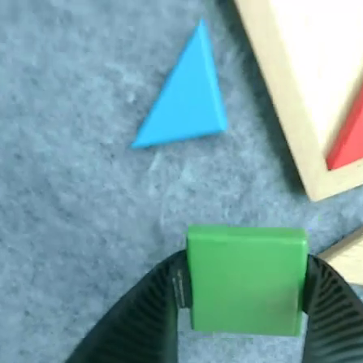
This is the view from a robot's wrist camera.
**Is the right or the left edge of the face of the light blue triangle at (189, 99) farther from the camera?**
the left edge

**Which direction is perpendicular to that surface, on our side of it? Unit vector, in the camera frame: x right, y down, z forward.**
(-0.18, 0.30, -0.94)

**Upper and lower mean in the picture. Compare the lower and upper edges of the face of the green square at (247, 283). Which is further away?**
the lower edge

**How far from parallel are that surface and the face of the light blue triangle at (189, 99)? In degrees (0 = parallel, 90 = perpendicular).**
5 deg

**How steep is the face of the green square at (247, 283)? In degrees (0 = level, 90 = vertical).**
6 deg

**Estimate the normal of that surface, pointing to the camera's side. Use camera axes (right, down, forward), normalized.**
(-0.25, 0.34, -0.91)

